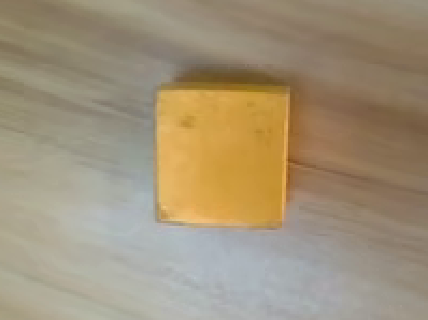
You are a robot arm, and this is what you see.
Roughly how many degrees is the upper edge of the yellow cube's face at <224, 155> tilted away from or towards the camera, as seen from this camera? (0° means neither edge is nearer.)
7° towards

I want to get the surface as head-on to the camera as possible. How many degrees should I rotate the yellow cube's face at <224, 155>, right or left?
Turn it 5° right

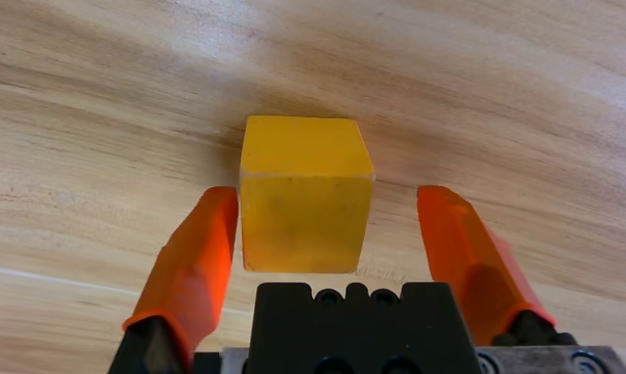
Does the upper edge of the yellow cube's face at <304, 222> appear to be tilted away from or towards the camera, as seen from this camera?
Towards

